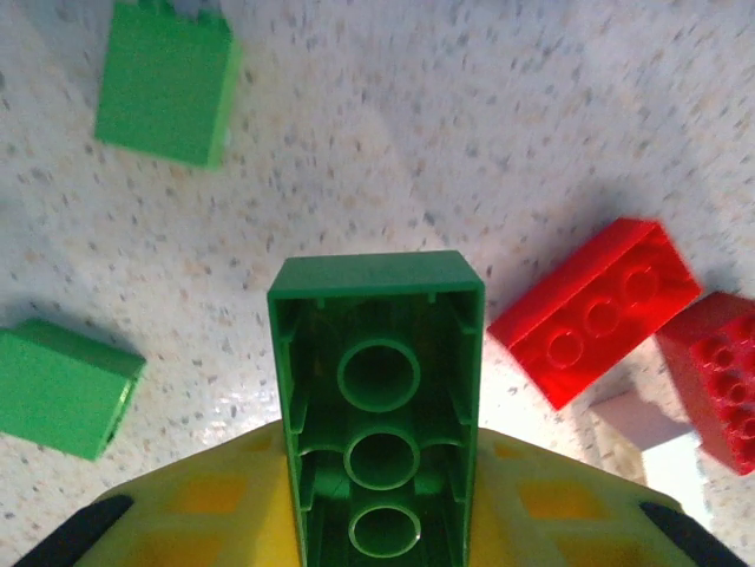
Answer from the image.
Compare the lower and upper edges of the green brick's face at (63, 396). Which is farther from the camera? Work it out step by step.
Normal (right, down, forward): (0.13, 0.20, -0.97)
Result: Lower.

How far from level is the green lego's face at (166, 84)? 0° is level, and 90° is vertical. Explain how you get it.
Normal (right, down, forward): (0.12, 0.21, -0.97)
Up: (0.13, 0.21, -0.97)
Result: 1°.

